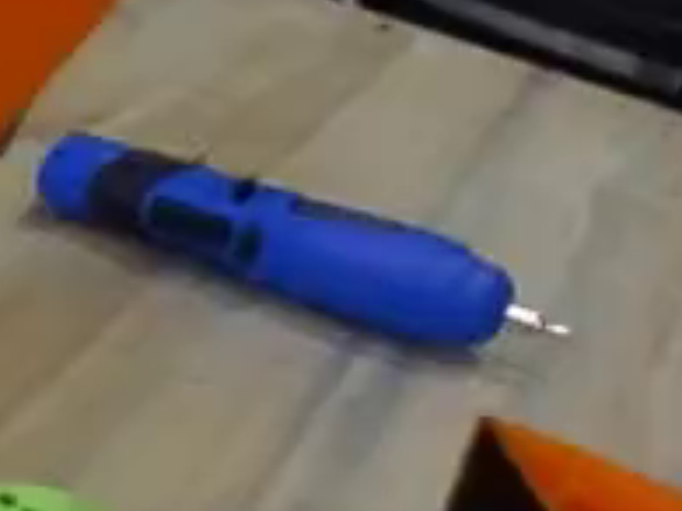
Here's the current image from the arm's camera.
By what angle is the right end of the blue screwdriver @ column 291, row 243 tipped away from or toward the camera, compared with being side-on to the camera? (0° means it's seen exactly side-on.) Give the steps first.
Ends: right column 567, row 335; left column 43, row 161
Axis, left to right (right, down, forward): (0.94, 0.35, -0.05)
Result: 5° toward

